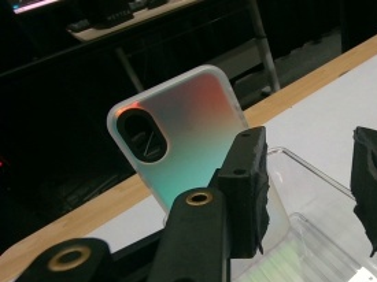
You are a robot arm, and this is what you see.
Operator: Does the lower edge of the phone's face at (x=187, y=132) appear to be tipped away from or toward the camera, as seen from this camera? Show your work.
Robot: Normal (right, down, forward): x=0.27, y=0.20, z=-0.94
Result: Away
